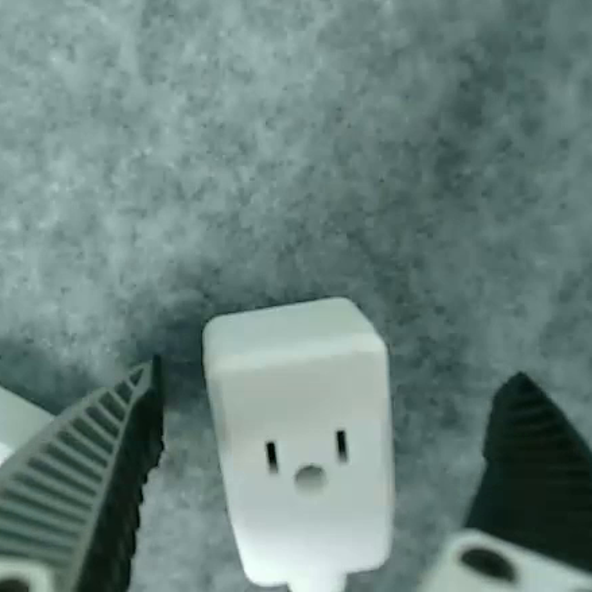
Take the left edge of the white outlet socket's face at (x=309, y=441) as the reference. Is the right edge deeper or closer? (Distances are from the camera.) deeper
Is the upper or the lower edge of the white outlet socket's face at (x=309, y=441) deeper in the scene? lower
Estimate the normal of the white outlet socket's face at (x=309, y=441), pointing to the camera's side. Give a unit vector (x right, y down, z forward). [0.17, 0.40, -0.90]
